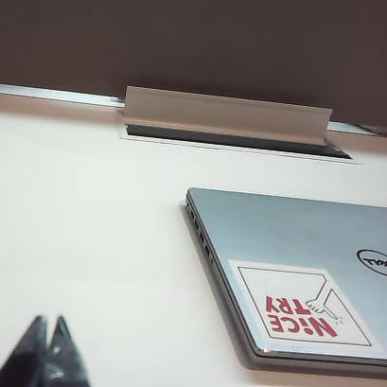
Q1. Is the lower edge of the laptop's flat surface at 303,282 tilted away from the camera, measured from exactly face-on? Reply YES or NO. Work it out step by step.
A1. Normal (right, down, forward): [0.23, -0.86, -0.46]
Result: NO

